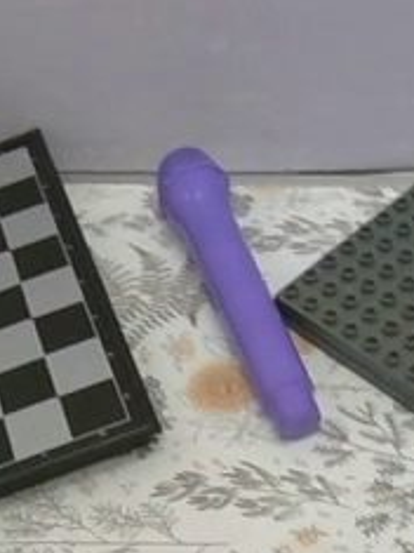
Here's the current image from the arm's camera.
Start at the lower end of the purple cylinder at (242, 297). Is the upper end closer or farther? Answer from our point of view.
farther

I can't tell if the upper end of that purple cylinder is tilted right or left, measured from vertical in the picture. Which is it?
left

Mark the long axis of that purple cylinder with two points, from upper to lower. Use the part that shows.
(176, 149) and (304, 437)

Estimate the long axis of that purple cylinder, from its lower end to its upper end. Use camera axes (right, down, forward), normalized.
x=-0.31, y=-0.68, z=0.66

